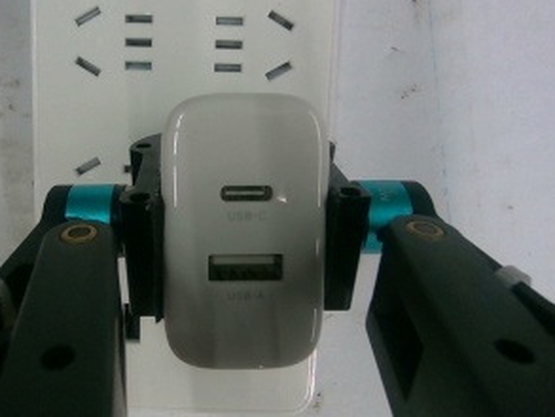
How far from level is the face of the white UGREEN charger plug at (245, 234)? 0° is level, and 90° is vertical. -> 2°
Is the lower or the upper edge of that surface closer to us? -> Upper
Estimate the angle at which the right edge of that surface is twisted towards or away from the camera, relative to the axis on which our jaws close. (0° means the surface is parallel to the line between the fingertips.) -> 1° towards
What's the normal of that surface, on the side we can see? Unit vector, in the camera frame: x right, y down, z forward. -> (0.18, 0.14, -0.97)
